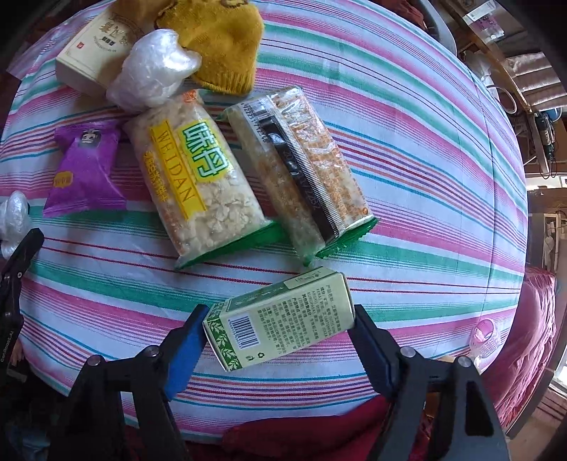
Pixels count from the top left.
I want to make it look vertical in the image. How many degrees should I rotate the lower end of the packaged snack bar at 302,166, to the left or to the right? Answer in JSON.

{"turn": "left", "degrees": 30}

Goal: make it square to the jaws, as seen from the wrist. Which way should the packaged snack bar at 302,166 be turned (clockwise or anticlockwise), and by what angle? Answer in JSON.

{"turn": "clockwise", "degrees": 29}

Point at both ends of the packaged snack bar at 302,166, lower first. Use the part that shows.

344,247 and 254,91

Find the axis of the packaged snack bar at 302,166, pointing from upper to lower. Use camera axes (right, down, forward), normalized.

x=0.48, y=0.88, z=0.07

